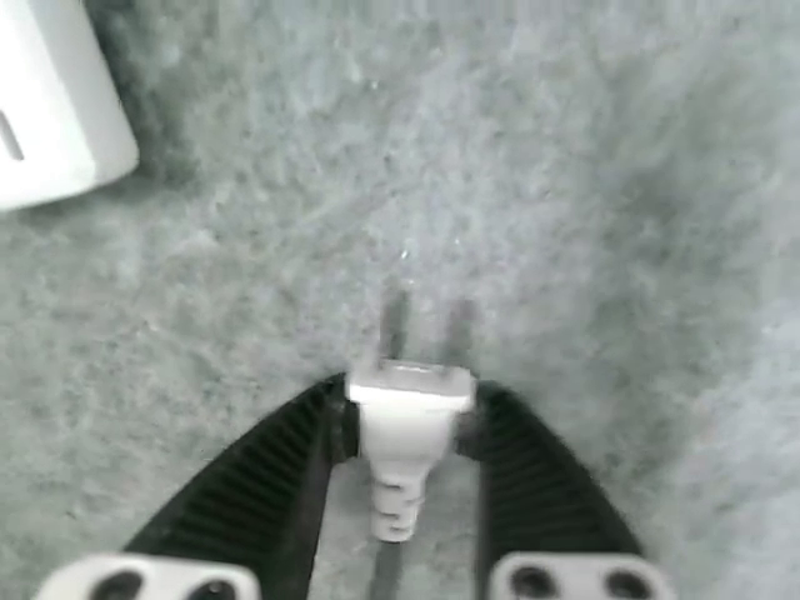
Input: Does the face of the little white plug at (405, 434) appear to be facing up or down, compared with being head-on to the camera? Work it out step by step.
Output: Normal (right, down, forward): (-0.04, 0.44, -0.90)
Result: down
